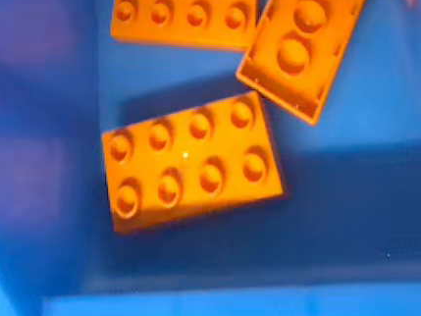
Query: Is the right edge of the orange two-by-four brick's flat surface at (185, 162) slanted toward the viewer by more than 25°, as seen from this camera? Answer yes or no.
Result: no
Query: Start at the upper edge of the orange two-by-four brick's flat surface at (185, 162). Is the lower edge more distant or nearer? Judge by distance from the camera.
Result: nearer
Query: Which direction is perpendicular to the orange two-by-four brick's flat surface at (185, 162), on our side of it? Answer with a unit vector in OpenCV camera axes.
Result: (-0.25, -0.14, -0.96)
